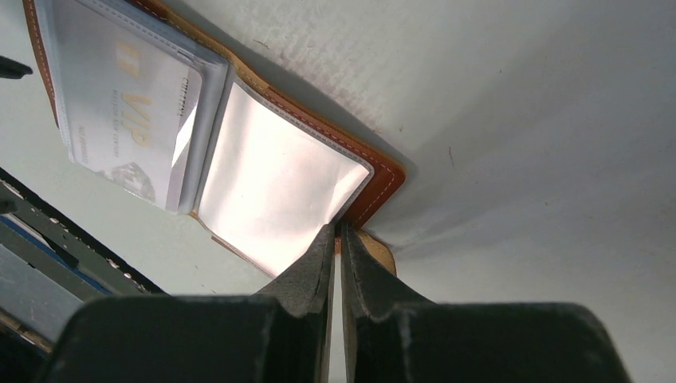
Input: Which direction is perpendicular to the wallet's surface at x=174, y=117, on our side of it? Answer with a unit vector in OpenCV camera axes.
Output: x=-0.23, y=0.63, z=-0.74
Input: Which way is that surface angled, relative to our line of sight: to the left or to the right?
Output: To the left.
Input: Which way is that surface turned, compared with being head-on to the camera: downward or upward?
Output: Downward.
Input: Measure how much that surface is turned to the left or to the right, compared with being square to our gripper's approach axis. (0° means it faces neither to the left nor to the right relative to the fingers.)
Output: To the left by 13°.
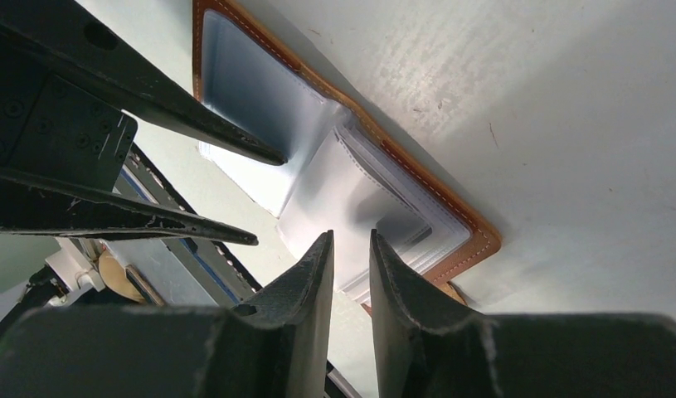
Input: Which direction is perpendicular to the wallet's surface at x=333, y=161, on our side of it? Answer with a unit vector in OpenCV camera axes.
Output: x=-0.62, y=0.46, z=-0.63
